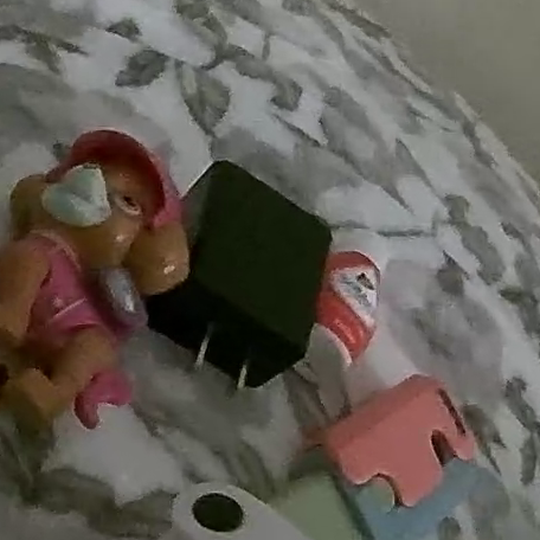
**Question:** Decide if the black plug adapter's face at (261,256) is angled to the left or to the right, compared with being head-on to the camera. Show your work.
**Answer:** Normal (right, down, forward): [0.58, -0.47, -0.67]
Result: right

